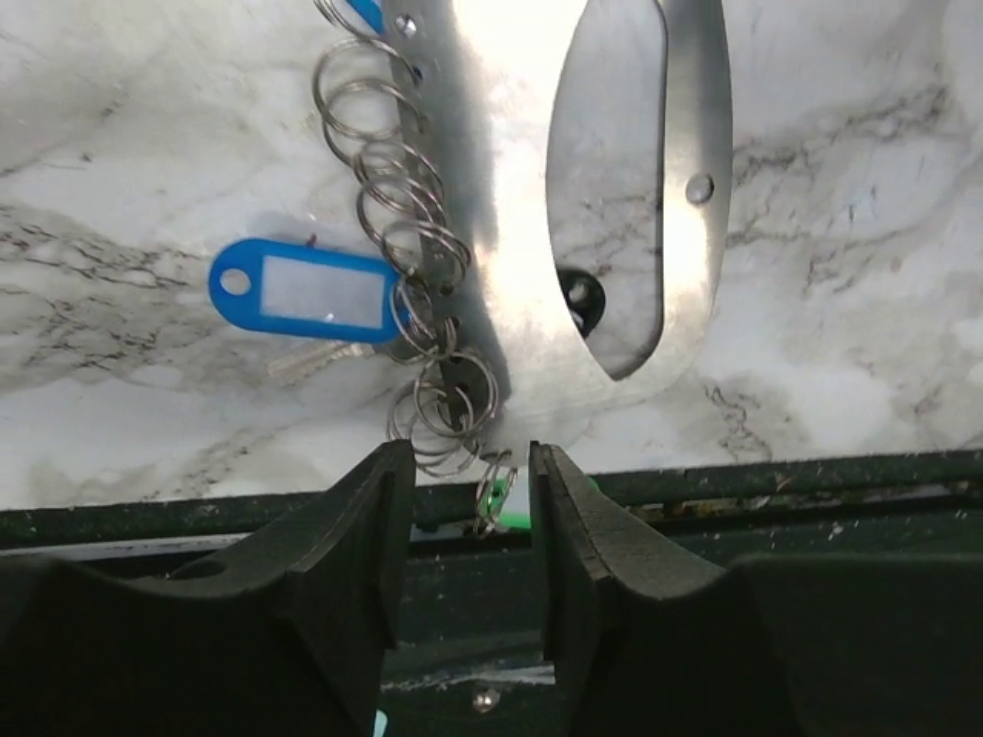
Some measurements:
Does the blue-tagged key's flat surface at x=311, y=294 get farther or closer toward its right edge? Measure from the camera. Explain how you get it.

Normal (right, down, forward): x=0.49, y=-0.01, z=-0.87
Result: Farther

